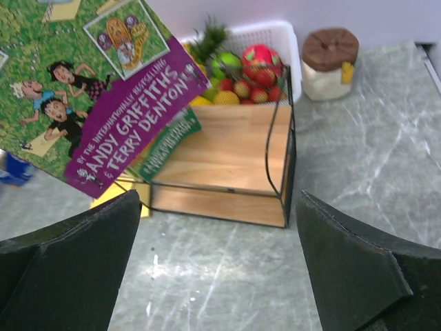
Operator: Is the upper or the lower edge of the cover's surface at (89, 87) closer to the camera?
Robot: upper
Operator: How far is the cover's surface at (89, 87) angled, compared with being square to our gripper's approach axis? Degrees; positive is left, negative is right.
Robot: -27
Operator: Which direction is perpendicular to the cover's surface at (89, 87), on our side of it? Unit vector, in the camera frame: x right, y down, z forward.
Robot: x=0.42, y=0.52, z=-0.75
